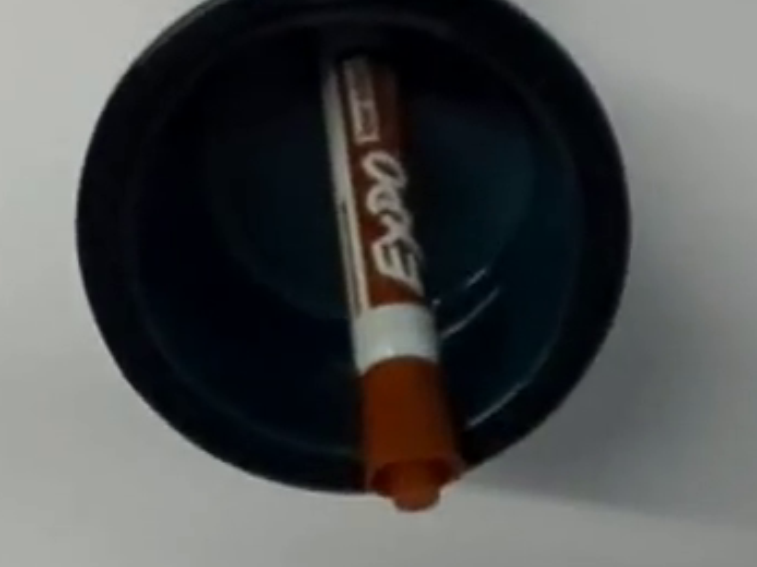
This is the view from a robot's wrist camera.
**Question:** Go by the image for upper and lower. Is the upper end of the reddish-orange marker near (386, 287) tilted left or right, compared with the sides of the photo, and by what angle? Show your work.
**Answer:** Ends: upper (354, 55); lower (417, 510)
Result: left by 8 deg

